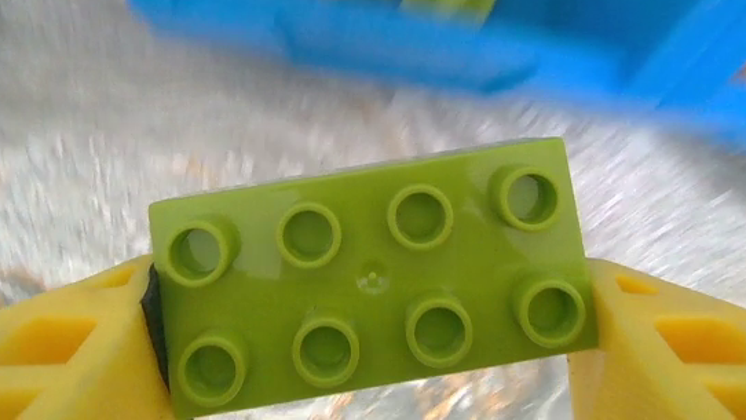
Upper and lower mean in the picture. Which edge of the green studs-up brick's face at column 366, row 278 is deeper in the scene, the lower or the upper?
the lower edge
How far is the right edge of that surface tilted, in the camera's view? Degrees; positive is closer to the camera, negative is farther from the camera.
-1
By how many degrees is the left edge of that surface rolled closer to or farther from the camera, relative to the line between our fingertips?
2° closer to the camera
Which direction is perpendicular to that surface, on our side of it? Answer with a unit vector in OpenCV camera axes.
[0.02, 0.07, -1.00]
